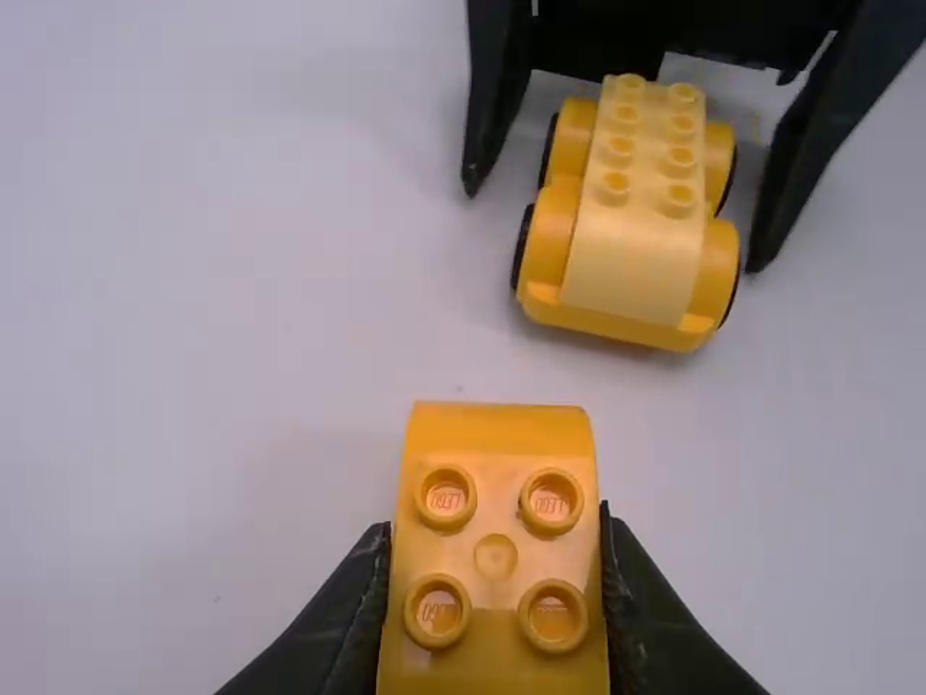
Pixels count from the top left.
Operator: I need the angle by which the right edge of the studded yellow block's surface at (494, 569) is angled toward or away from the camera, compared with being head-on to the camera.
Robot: 0°.
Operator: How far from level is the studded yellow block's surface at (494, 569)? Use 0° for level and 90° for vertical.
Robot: 10°.
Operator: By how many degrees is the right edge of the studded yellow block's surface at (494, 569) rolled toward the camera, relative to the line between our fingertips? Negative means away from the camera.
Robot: 2
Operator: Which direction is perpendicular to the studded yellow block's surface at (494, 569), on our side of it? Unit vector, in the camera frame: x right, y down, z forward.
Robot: (-0.06, -0.44, -0.90)
